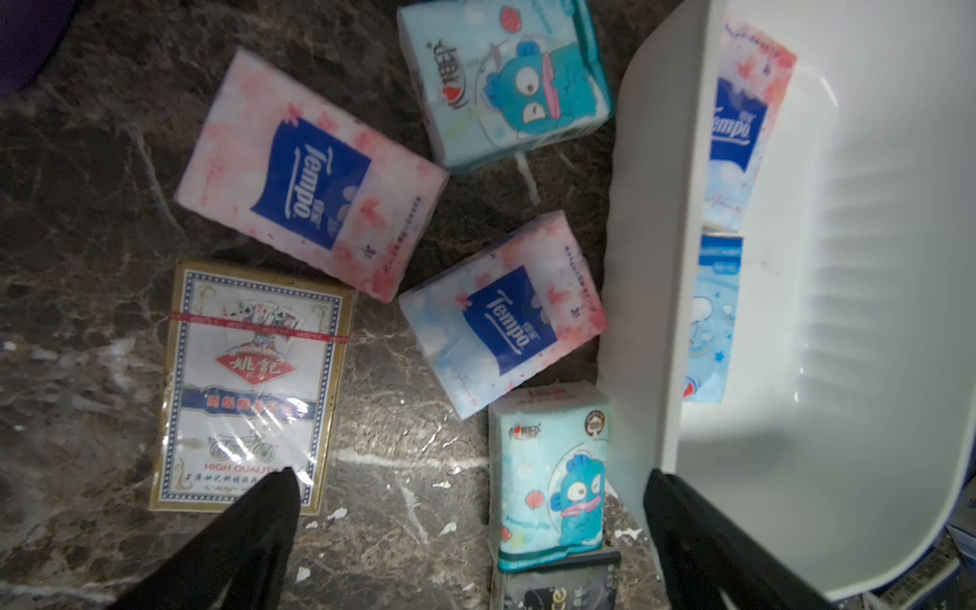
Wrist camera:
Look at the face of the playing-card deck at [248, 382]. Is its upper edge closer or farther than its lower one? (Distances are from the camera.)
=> Closer.
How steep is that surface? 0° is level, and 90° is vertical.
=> 1 deg.
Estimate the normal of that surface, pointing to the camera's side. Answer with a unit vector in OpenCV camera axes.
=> (0.24, 0.16, -0.96)
